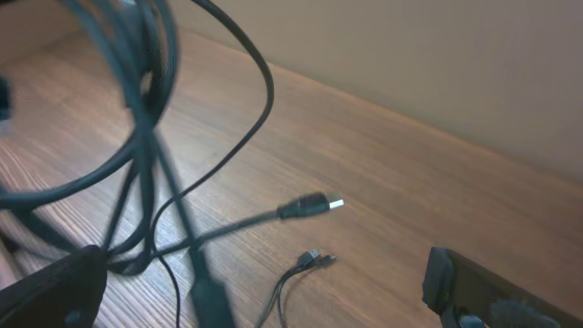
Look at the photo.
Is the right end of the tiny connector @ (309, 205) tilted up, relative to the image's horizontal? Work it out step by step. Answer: Ends: right (342, 198); left (277, 213)
Result: Yes
